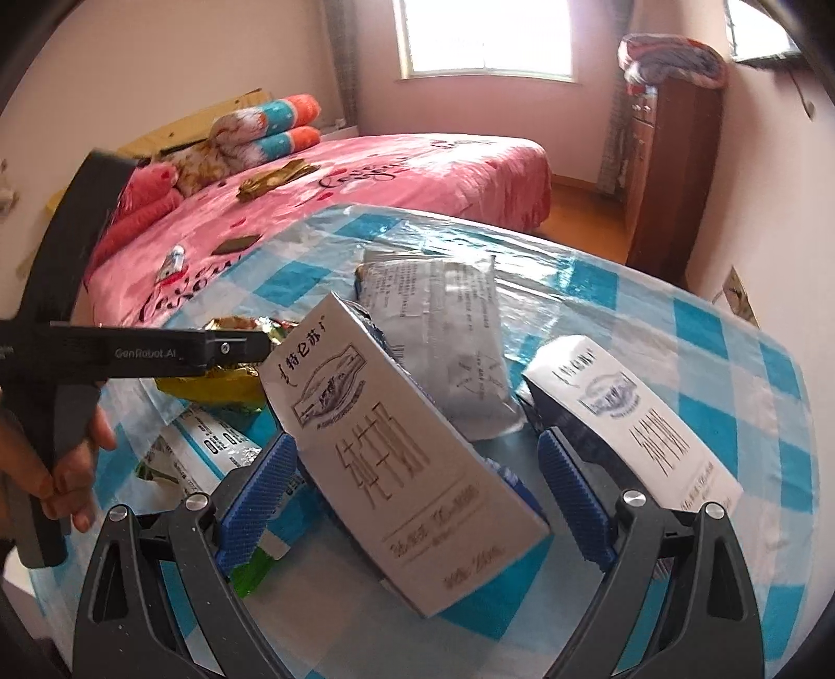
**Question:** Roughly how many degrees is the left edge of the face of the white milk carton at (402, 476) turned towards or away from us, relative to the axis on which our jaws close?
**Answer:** 13° away from us

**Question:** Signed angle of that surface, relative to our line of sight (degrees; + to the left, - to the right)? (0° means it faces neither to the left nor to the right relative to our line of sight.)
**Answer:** 16

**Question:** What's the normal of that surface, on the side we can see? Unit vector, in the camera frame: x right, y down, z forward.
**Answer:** (-0.23, -0.38, -0.90)

